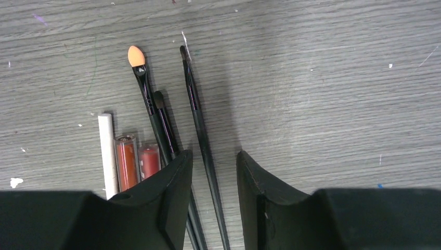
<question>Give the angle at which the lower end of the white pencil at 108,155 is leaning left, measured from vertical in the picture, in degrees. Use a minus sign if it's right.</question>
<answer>-6</answer>
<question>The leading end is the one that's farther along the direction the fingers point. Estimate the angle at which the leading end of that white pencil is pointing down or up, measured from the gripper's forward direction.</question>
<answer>Up by 58 degrees.</answer>
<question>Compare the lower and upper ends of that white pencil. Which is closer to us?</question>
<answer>Upper.</answer>
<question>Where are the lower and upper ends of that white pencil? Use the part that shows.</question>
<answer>112,198 and 104,113</answer>
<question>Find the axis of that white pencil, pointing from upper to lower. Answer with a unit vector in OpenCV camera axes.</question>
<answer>x=-0.07, y=0.95, z=0.30</answer>
